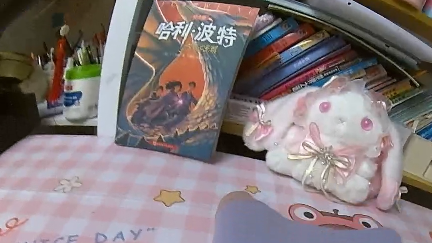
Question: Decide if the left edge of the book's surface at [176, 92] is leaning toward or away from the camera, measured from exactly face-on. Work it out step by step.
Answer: Normal (right, down, forward): (-0.26, 0.02, -0.97)
Result: Away.

